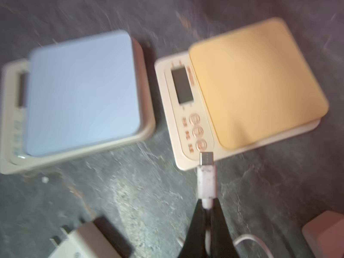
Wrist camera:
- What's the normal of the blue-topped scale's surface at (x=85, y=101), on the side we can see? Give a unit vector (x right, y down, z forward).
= x=-0.22, y=-0.21, z=-0.95
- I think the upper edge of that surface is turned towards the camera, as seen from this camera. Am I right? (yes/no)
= No
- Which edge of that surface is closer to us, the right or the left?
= The right edge
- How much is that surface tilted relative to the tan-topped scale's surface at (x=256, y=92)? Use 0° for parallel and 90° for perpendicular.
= 1°
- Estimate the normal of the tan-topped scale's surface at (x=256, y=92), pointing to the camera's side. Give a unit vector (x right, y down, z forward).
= x=-0.23, y=-0.22, z=-0.95
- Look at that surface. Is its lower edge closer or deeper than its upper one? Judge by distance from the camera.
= Closer
